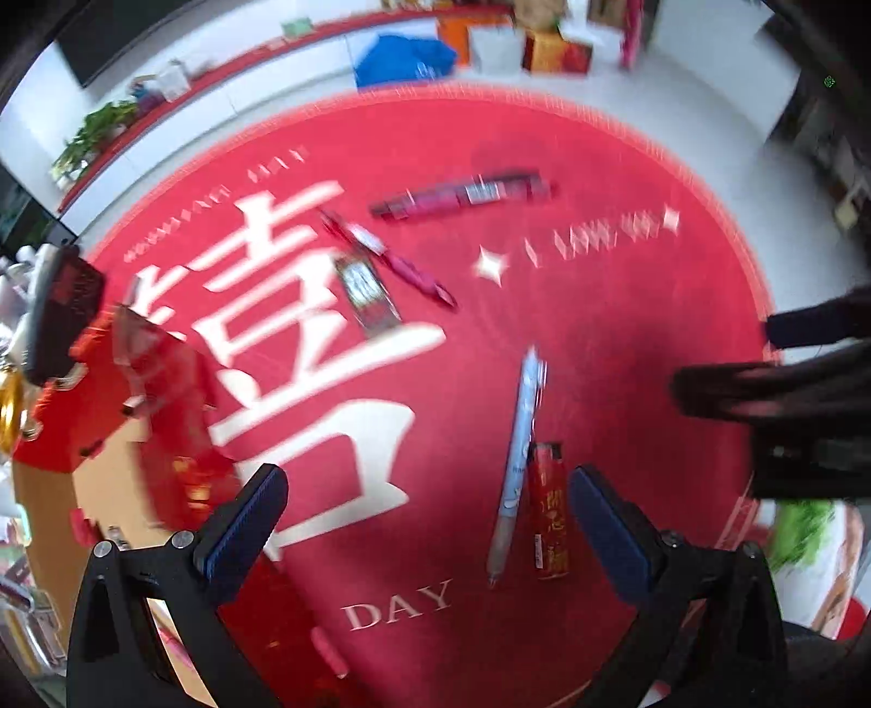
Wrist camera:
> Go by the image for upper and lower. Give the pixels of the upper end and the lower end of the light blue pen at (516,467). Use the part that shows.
(534,348) and (489,584)
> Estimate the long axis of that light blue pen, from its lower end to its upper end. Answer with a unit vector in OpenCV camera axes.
[0.20, -0.94, 0.28]
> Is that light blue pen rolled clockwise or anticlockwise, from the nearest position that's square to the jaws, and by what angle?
13° clockwise
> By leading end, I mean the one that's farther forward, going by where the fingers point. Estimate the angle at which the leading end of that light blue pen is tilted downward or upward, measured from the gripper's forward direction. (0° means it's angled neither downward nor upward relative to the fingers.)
61° upward
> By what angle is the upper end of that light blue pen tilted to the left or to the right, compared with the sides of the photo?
11° to the right
